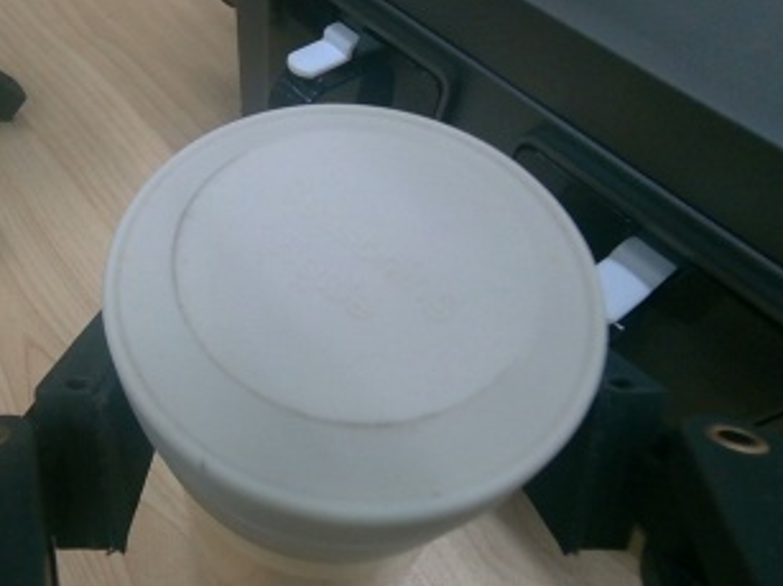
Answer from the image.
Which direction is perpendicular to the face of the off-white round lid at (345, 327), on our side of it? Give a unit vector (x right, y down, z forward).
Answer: x=0.19, y=-0.54, z=-0.82
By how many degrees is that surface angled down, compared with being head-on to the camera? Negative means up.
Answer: -30
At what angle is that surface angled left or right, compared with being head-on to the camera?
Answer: 9 degrees right
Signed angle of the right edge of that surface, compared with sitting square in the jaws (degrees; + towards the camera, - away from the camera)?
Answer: -1
